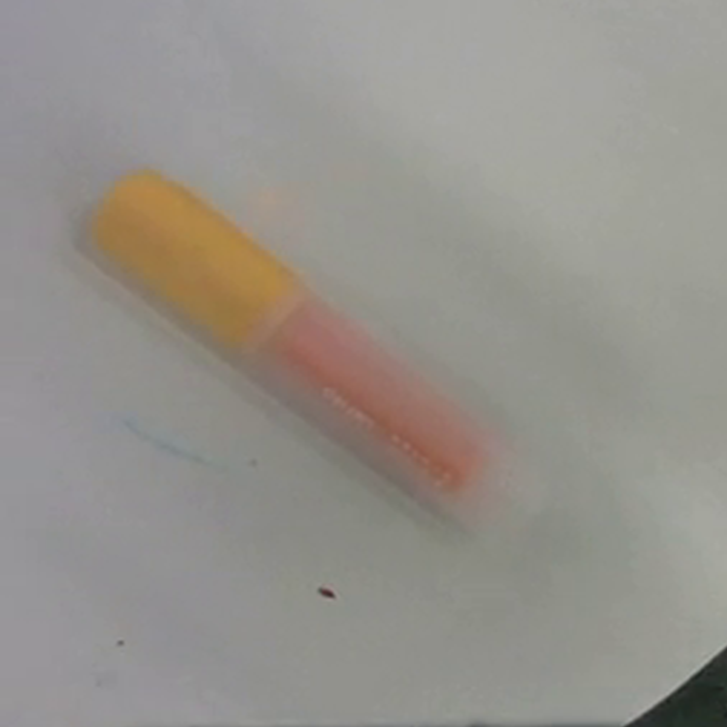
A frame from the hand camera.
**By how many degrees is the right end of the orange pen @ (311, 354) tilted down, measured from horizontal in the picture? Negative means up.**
38

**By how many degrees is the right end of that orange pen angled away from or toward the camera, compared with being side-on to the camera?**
Toward by 3 degrees.

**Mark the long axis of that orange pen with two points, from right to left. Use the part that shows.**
(489, 493) and (105, 193)

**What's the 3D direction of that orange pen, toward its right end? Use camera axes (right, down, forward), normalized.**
x=0.75, y=0.66, z=-0.02

